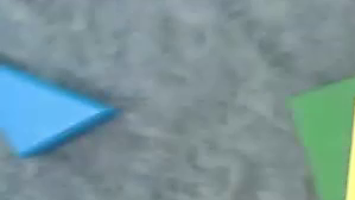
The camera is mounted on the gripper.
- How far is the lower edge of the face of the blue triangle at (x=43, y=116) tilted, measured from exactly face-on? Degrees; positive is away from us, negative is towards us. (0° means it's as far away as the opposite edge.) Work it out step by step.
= Normal (right, down, forward): x=-0.35, y=0.02, z=-0.94
Result: 5
